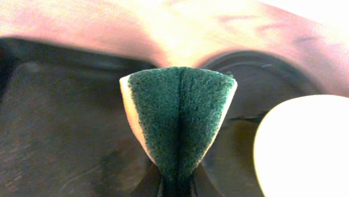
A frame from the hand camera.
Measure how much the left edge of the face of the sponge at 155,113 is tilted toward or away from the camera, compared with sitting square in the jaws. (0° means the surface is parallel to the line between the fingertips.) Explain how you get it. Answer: Normal (right, down, forward): x=-0.04, y=-0.37, z=-0.93
Line between the fingertips: x=1.00, y=0.01, z=-0.01
Result: 2 degrees away.
